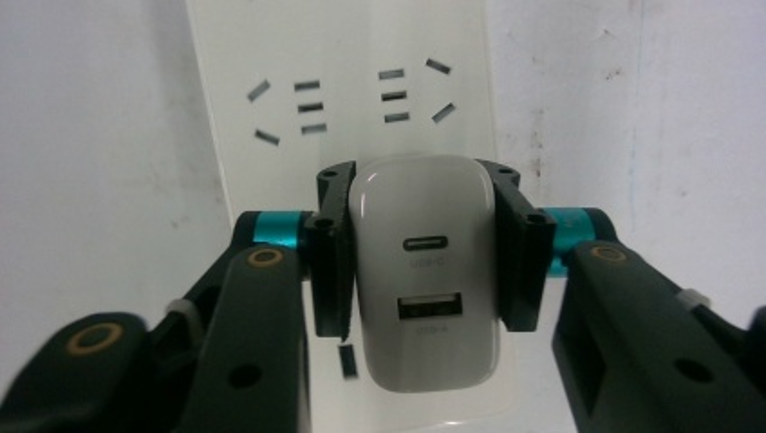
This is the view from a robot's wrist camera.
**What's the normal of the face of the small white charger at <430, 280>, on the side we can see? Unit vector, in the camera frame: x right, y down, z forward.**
[0.00, 0.17, -0.98]

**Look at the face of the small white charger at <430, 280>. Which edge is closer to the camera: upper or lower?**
the upper edge

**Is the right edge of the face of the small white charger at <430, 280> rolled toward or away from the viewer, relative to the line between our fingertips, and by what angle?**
0 degrees

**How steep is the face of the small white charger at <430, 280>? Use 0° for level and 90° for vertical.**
3 degrees

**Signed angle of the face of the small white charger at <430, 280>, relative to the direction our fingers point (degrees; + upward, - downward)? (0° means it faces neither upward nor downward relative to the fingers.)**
8

